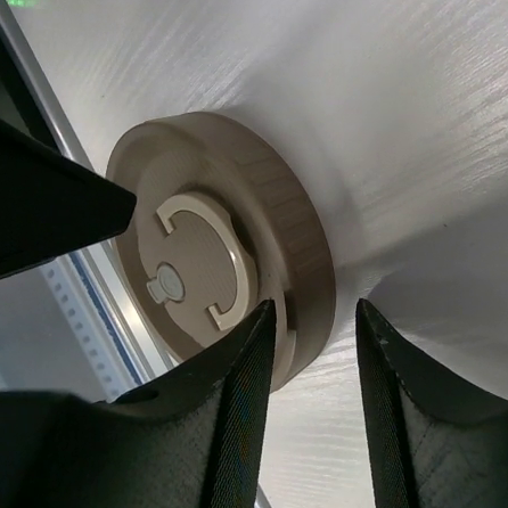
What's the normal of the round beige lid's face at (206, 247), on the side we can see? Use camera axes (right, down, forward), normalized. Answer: (-0.71, 0.36, -0.61)
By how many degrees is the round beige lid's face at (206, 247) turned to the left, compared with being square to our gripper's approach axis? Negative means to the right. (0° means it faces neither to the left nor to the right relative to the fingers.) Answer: 40
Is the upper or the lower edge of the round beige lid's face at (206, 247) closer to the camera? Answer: The upper edge
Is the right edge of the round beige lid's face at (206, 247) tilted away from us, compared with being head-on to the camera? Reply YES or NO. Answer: NO
